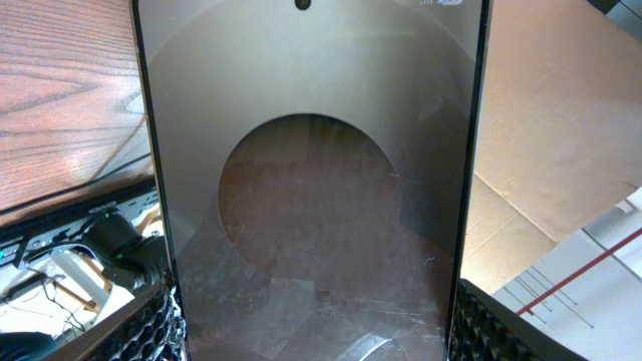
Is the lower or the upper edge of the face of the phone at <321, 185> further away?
lower

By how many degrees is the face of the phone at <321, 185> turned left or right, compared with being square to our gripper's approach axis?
2 degrees left

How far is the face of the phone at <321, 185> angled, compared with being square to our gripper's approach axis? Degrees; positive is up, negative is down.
10

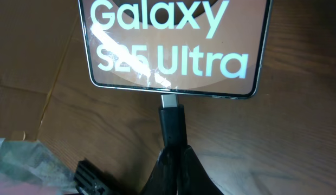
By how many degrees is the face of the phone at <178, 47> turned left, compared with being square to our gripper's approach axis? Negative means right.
11

